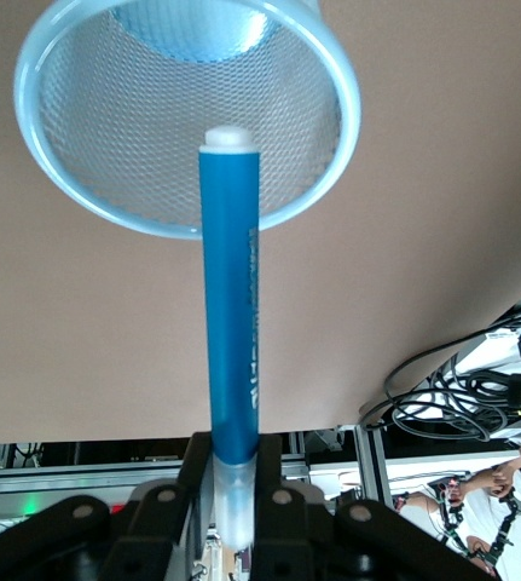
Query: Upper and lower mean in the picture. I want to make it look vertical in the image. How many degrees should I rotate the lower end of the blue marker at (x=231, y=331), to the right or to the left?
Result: turn it 1° to the left
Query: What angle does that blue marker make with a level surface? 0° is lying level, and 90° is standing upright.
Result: 35°
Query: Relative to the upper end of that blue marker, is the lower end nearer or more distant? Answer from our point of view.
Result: more distant
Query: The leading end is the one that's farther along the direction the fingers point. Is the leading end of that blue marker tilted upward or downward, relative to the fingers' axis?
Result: downward
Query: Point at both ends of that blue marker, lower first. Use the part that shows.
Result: (x=236, y=550) and (x=227, y=127)
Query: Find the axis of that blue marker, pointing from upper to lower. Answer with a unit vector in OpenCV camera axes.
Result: x=-0.01, y=0.91, z=0.42
